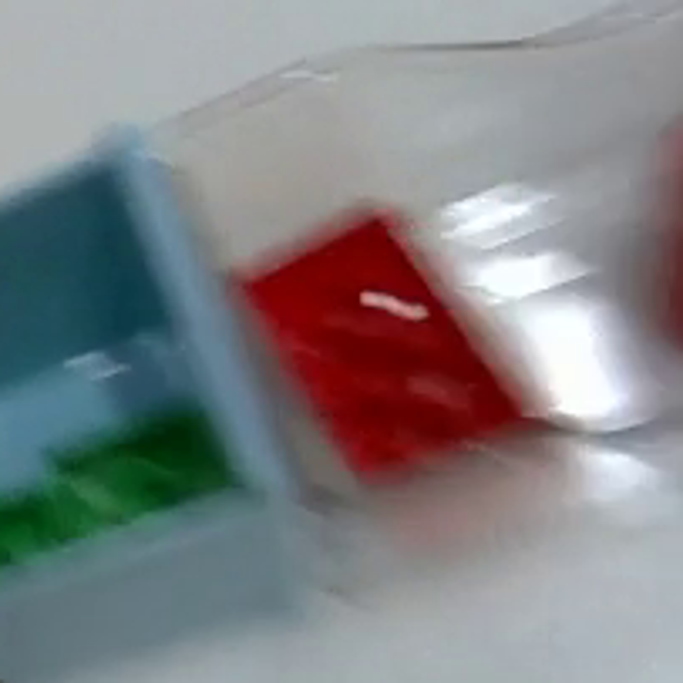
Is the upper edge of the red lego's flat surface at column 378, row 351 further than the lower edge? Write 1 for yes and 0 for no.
1
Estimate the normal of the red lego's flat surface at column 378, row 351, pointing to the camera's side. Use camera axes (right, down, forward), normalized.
(-0.06, -0.44, -0.90)
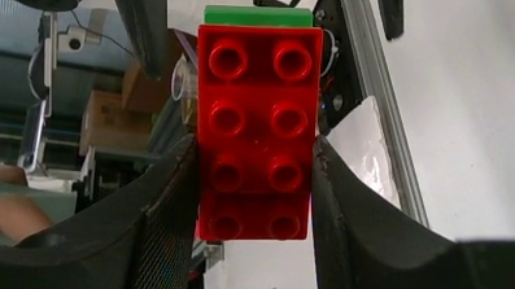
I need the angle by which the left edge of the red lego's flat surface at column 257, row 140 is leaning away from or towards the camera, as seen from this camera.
1° towards
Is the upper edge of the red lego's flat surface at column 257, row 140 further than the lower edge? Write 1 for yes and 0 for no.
0
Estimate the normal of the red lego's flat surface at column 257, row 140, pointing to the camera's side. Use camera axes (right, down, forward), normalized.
(0.01, 0.39, -0.92)
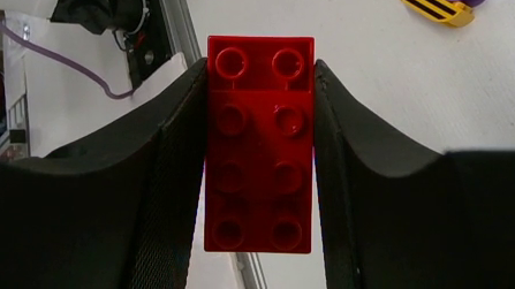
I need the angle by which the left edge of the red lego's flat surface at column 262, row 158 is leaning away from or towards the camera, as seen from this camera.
3° away
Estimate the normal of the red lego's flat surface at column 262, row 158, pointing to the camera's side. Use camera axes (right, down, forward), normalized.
(-0.06, 0.28, -0.96)
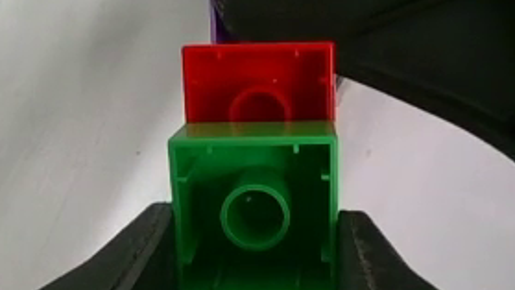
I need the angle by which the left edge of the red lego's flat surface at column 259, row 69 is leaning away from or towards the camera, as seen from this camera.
3° away
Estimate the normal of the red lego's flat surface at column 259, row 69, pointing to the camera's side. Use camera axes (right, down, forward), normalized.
(-0.05, 0.12, -0.99)
